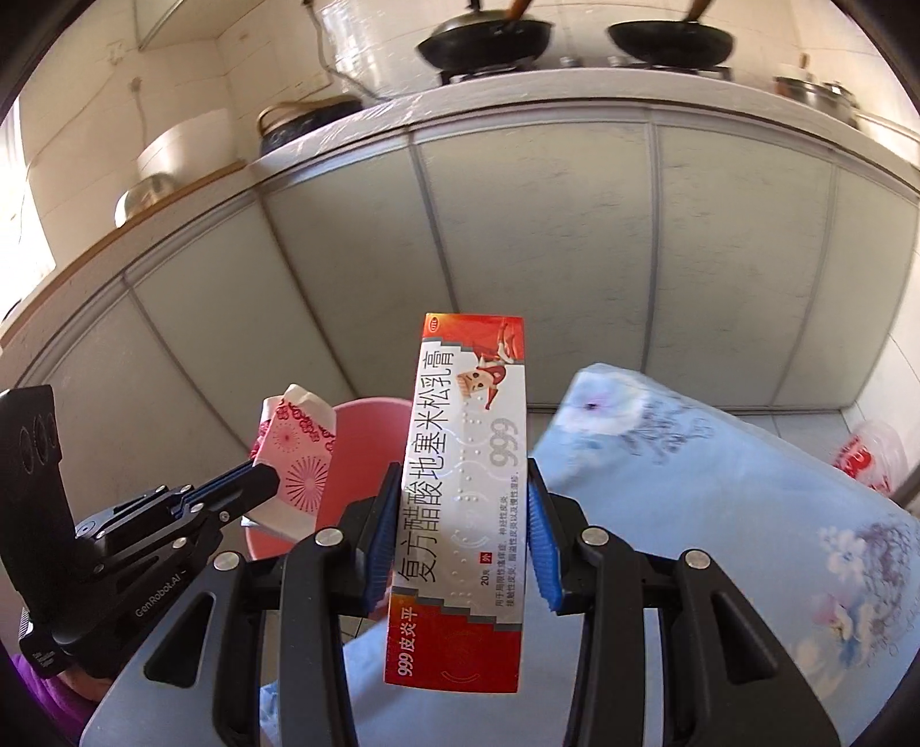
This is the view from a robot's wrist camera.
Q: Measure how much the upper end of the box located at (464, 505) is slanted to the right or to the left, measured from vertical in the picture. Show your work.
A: Ends: upper (473, 315); lower (453, 691)
Result: 3 degrees right
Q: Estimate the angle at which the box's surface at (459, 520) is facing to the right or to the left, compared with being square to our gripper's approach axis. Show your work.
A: Normal (right, down, forward): x=-0.03, y=-0.51, z=-0.86
Fingers: x=0.00, y=-0.24, z=0.97
Result: 2 degrees left
